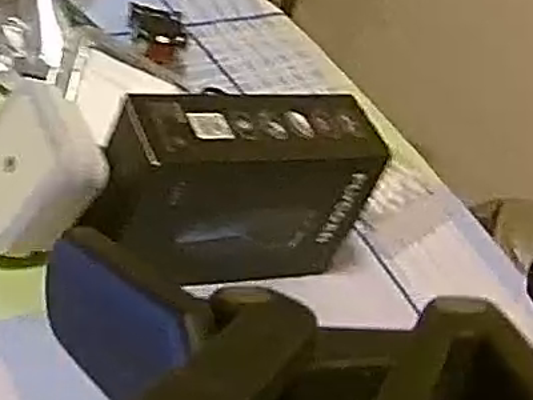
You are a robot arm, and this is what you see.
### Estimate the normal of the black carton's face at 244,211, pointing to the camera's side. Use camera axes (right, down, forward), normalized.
x=0.40, y=0.69, z=-0.60

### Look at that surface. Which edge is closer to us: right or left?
Left

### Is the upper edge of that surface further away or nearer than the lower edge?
Nearer

